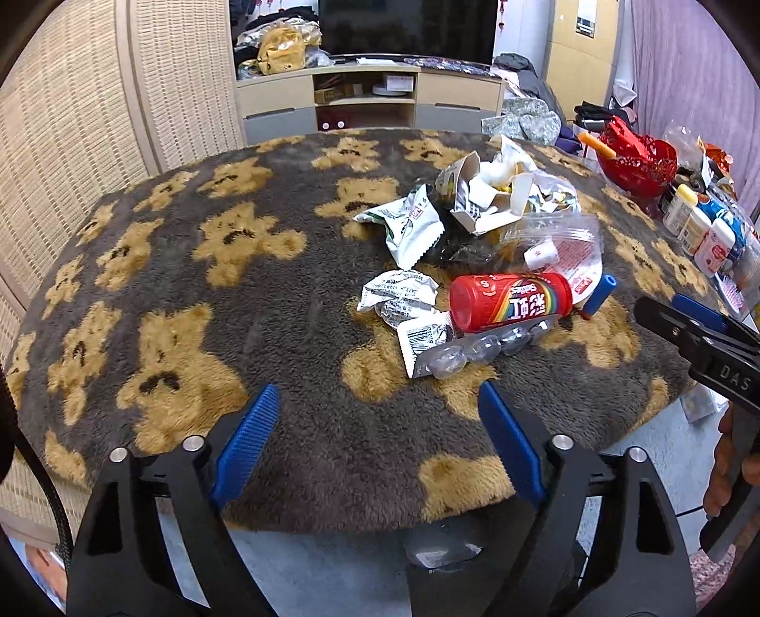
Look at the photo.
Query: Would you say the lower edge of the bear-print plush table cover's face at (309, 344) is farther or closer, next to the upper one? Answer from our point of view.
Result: closer
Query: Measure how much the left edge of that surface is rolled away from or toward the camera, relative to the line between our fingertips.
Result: 0°
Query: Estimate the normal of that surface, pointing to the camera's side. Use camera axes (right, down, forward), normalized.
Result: [0.02, -0.62, -0.79]
